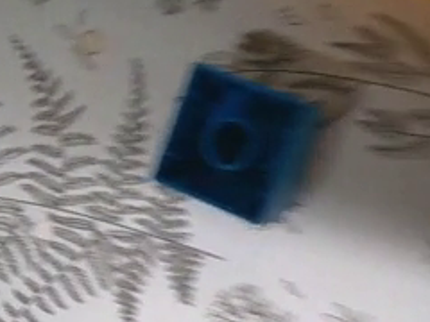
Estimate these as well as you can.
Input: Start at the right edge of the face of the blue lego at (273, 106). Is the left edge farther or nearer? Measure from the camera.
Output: Farther.
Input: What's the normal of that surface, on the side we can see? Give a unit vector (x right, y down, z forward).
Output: [-0.41, -0.03, -0.91]
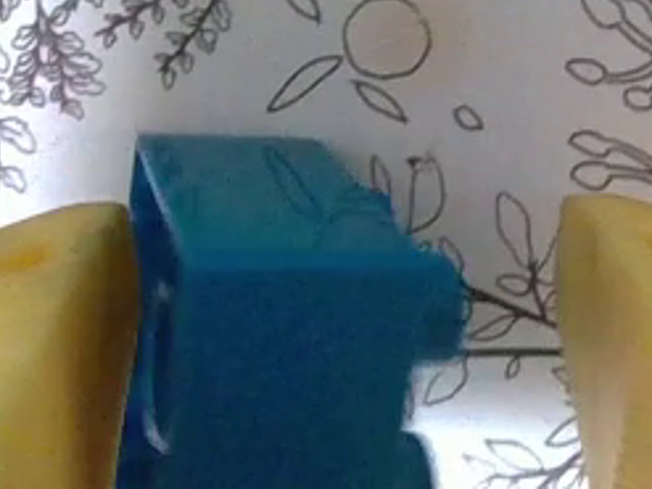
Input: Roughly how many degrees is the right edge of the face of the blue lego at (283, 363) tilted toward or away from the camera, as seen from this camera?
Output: 4° away.
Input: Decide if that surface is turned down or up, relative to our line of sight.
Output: Down.
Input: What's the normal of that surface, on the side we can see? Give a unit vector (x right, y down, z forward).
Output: [0.10, 0.49, -0.87]
